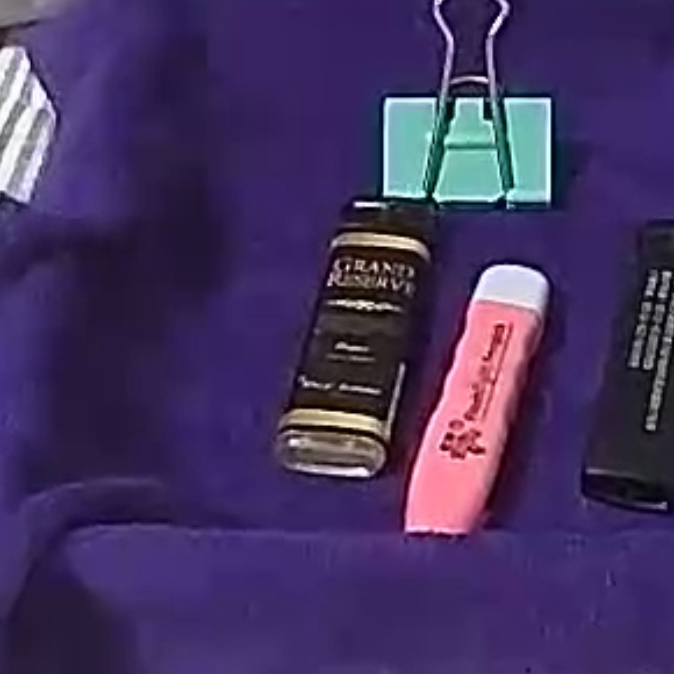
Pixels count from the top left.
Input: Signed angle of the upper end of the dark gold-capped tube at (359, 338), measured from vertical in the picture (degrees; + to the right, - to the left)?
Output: 14
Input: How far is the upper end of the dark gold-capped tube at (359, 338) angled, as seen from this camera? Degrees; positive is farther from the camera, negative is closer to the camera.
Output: 44
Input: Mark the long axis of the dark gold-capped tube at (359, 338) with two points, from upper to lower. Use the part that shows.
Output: (395, 198) and (325, 480)
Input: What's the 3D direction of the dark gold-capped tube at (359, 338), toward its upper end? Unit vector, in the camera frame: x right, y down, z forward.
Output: x=0.18, y=-0.71, z=0.68
